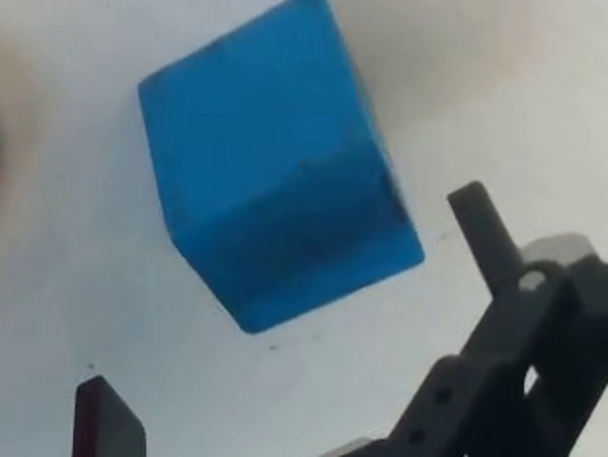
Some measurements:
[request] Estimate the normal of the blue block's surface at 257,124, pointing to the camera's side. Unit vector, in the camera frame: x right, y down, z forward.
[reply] (-0.33, -0.51, -0.79)
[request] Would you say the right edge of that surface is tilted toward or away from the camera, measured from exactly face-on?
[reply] Toward the camera
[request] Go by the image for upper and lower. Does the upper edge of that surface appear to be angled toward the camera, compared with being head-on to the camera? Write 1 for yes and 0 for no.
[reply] 0
